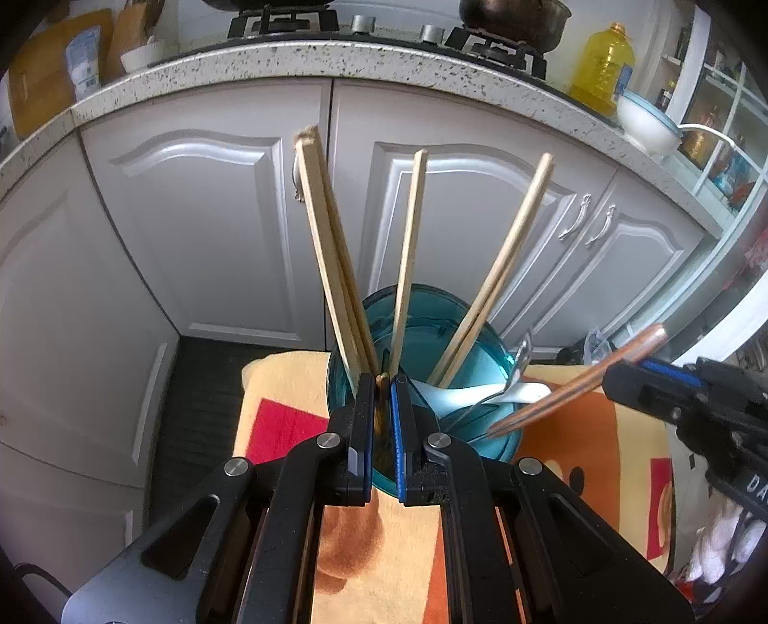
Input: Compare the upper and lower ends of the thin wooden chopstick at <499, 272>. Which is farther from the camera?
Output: Lower
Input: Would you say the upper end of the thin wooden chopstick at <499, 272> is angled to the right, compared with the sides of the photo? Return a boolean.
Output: True
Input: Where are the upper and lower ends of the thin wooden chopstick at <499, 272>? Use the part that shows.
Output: <550, 154> and <435, 387>
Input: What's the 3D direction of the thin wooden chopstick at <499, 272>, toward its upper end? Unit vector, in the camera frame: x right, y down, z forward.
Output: (0.27, -0.79, -0.55)
